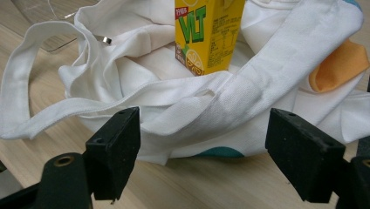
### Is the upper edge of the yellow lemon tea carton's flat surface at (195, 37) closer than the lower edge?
Yes

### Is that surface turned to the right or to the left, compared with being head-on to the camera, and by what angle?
Left by 56 degrees

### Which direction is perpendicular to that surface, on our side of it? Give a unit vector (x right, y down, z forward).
x=-0.83, y=0.39, z=-0.39

